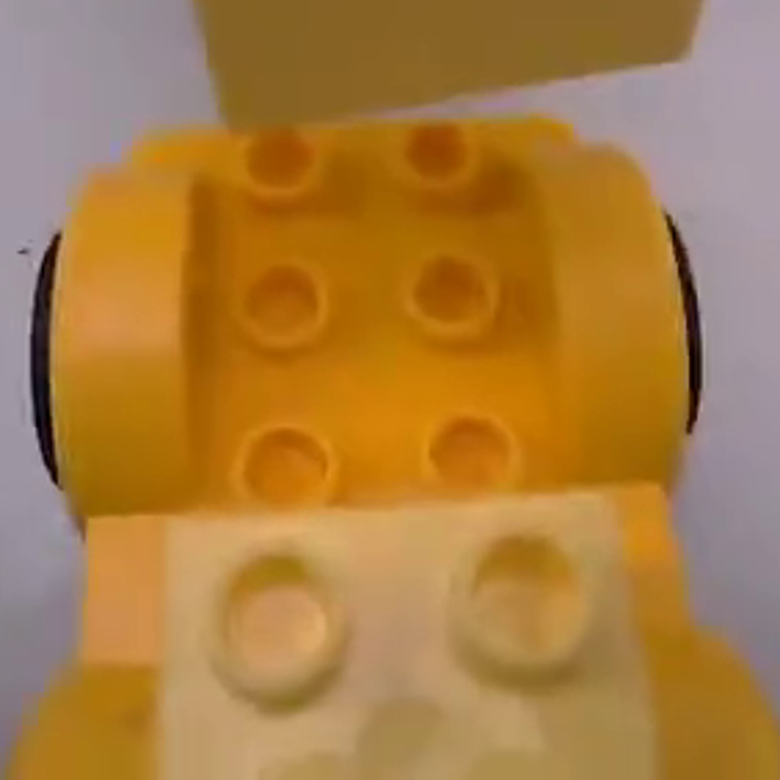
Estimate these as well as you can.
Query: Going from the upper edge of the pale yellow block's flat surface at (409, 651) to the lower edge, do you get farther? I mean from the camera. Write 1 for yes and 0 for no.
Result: 0
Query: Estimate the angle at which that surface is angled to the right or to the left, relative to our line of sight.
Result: 0 degrees
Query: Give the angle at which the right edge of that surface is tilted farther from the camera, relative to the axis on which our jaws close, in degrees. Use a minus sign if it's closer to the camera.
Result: 1
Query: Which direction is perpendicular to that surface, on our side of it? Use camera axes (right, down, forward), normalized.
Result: [-0.01, -0.41, -0.91]
